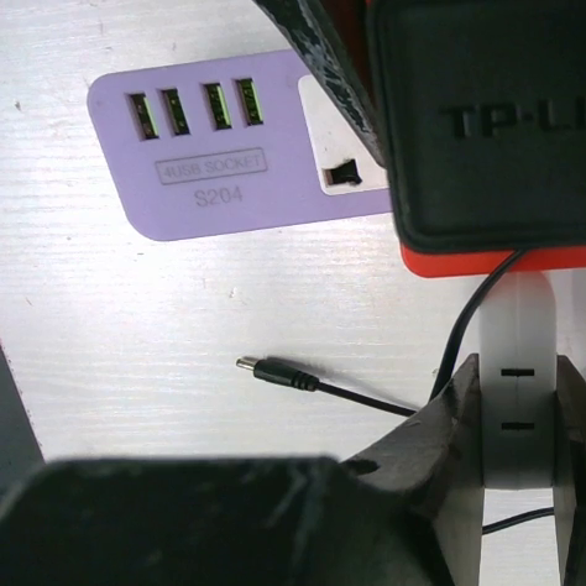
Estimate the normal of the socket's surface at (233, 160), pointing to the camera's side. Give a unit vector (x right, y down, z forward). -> (-0.39, 0.28, -0.88)
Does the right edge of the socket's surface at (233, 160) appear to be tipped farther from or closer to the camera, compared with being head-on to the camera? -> Closer to the camera
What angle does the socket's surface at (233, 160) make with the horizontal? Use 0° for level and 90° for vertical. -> 3°
